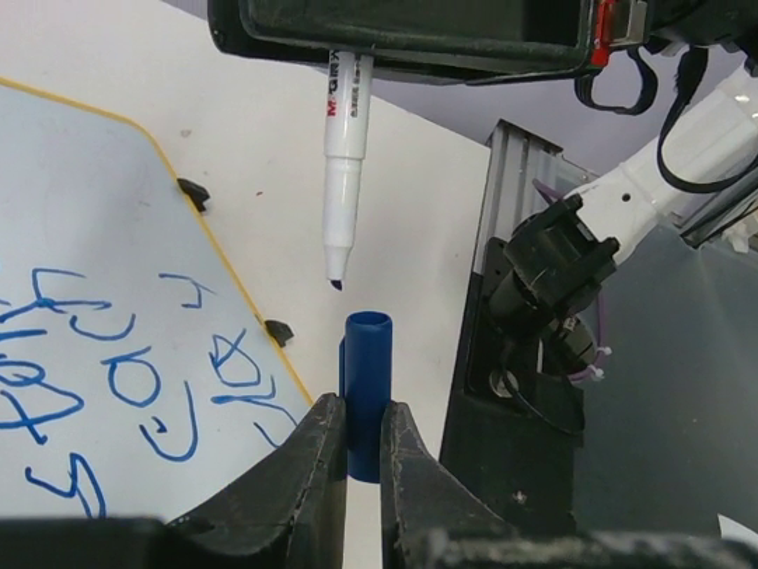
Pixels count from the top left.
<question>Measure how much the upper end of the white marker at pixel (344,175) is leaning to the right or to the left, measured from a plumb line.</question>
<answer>21 degrees left</answer>
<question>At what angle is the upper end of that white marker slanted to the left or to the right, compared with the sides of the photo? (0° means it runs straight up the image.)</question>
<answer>5 degrees right</answer>
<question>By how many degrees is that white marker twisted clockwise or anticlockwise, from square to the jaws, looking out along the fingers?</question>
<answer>7 degrees clockwise</answer>
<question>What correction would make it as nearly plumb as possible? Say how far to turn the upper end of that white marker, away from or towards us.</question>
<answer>turn it 36 degrees towards us</answer>
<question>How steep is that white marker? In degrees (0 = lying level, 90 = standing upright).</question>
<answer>51 degrees</answer>
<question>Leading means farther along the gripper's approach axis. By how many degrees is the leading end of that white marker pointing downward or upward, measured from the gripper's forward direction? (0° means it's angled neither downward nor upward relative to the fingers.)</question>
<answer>60 degrees up</answer>
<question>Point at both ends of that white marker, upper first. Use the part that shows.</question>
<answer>(354,52) and (335,288)</answer>
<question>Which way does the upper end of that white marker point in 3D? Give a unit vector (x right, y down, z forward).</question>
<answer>(0.10, -0.96, -0.26)</answer>
